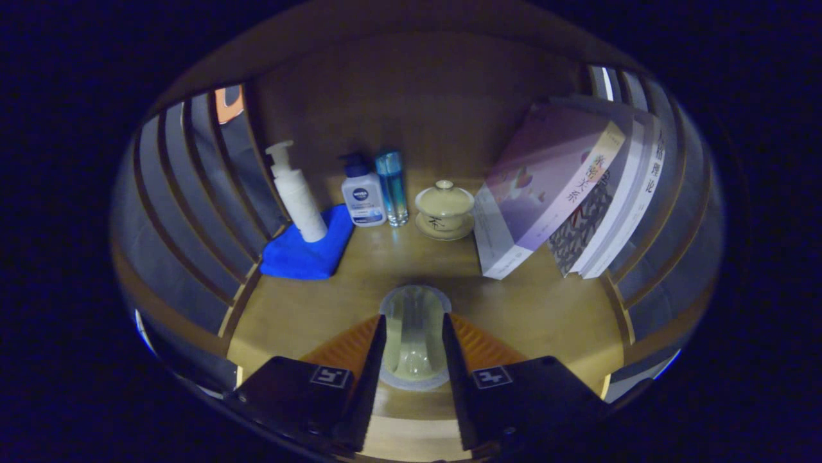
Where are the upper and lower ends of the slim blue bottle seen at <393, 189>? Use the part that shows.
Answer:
<387, 151> and <400, 226>
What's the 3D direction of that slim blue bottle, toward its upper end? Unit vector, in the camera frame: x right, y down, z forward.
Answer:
x=-0.09, y=-0.70, z=-0.71
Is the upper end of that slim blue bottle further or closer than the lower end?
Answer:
closer
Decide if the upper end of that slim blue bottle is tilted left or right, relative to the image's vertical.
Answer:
left
